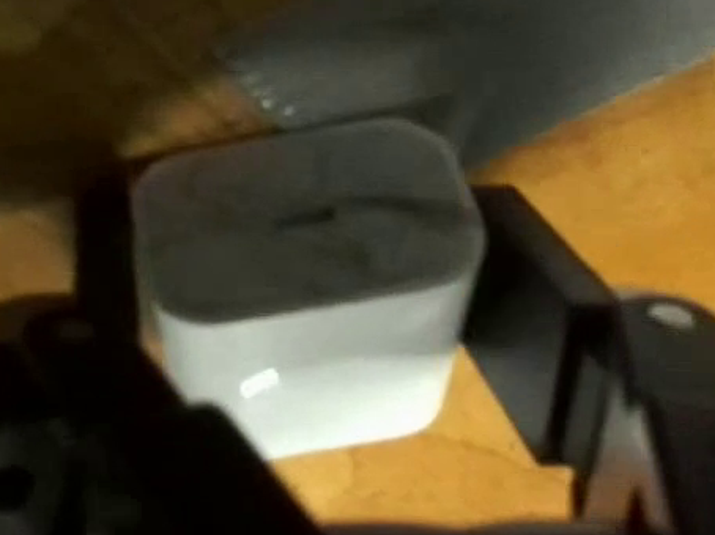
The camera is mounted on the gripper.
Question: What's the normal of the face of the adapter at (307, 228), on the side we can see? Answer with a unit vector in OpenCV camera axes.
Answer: (0.11, -0.46, -0.88)

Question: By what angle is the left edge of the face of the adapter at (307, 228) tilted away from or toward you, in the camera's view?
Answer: 5° toward me

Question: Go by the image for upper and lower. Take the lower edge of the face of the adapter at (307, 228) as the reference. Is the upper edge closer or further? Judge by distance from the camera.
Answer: further

